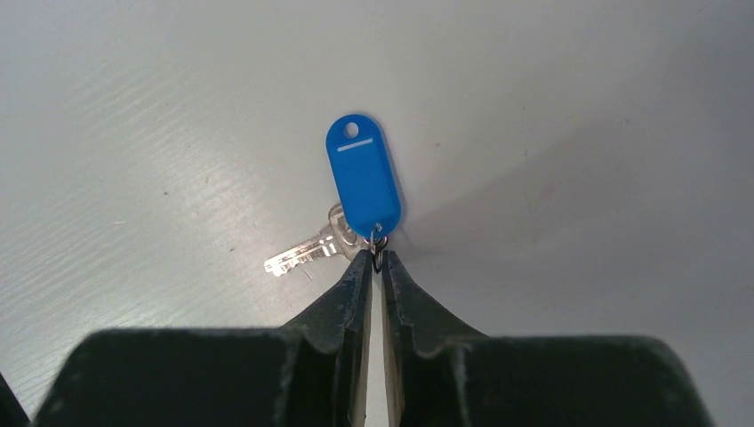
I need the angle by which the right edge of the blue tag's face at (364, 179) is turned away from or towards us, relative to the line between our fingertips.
Towards by 8°.
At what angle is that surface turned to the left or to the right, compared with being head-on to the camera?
Left by 10°.
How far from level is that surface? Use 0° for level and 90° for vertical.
3°.
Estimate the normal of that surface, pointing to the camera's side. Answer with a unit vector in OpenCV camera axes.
(-0.13, 0.04, -0.99)
